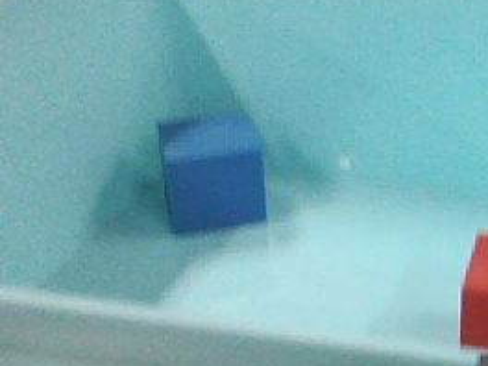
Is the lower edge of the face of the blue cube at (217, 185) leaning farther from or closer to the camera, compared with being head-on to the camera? farther
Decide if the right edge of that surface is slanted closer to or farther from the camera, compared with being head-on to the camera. farther
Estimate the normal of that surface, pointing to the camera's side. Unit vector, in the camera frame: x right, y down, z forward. x=0.20, y=0.48, z=-0.86
